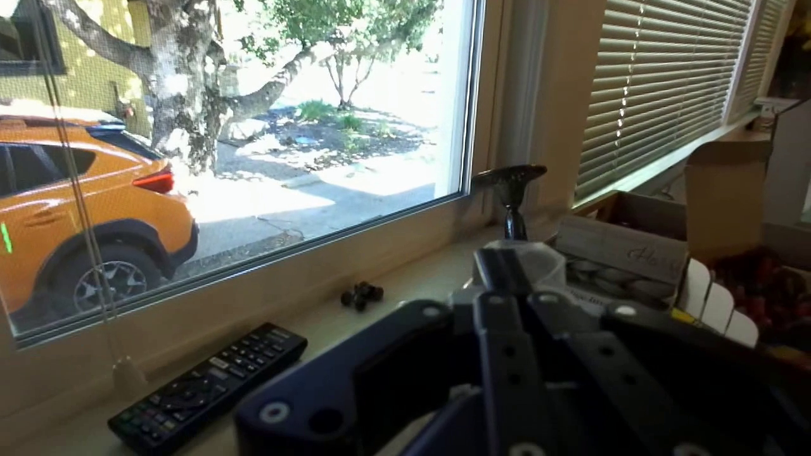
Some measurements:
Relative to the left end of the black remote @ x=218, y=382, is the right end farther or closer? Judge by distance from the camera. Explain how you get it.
Ends: right x=299, y=327; left x=120, y=448
Axis, left to right (right, down, forward): [0.54, -0.32, 0.78]
Result: farther
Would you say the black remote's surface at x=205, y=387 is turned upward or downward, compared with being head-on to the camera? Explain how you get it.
Normal (right, down, forward): [0.04, -0.92, -0.40]
Result: up
